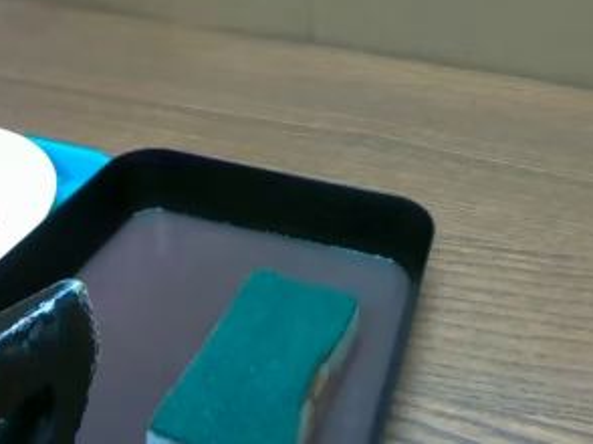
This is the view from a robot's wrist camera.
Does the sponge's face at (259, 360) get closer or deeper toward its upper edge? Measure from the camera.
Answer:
deeper
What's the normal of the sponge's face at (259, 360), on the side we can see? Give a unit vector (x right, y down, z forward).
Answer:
[0.02, -0.78, -0.63]
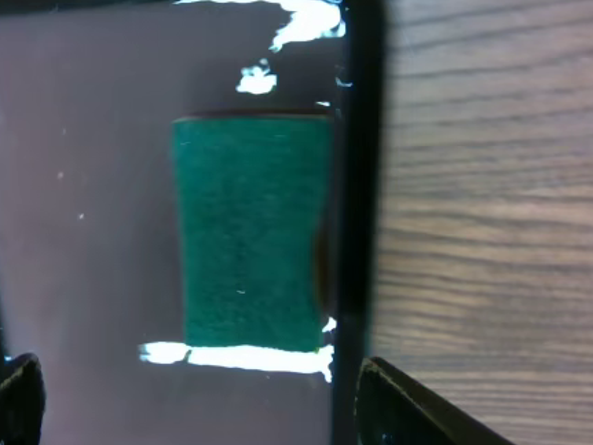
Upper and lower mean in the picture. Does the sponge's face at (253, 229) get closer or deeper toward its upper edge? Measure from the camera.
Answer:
closer
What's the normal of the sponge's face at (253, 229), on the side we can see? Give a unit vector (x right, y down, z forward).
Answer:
[-0.03, 0.34, -0.94]
